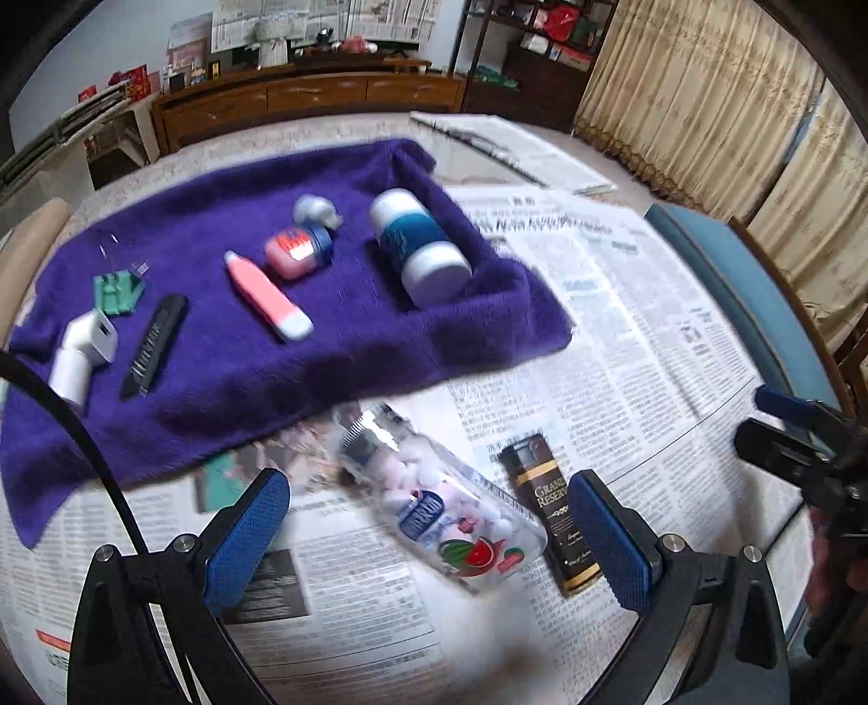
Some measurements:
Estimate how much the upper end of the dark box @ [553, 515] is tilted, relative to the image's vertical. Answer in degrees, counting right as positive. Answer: -22
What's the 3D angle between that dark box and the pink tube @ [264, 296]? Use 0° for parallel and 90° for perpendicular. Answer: 28°
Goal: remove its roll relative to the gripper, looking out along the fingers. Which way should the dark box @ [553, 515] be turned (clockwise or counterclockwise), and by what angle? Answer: turn it clockwise by 26°
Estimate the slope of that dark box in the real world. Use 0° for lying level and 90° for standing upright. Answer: 2°
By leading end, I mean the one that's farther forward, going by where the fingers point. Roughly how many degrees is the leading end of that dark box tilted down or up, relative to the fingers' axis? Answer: up by 49°
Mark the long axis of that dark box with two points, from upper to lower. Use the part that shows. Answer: [520, 439] and [582, 591]
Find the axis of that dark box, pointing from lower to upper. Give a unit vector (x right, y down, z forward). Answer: x=-0.35, y=-0.82, z=0.45
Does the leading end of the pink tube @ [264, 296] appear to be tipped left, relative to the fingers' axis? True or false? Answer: true
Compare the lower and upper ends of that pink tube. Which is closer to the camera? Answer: lower
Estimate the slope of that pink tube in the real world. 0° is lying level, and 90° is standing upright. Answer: 1°
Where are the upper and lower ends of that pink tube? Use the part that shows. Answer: [226, 252] and [305, 338]
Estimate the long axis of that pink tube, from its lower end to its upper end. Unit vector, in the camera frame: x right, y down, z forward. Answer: x=-0.74, y=-0.62, z=0.26
